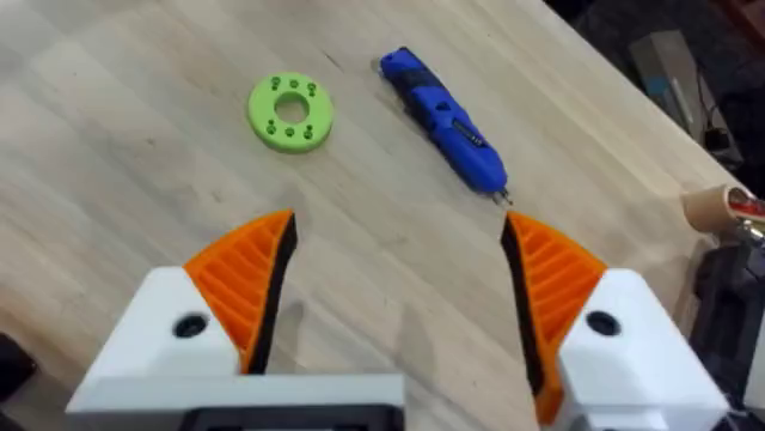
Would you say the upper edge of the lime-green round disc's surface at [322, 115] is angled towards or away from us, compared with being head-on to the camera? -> Away from us.
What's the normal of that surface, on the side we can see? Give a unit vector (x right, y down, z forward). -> (0.24, -0.23, -0.94)
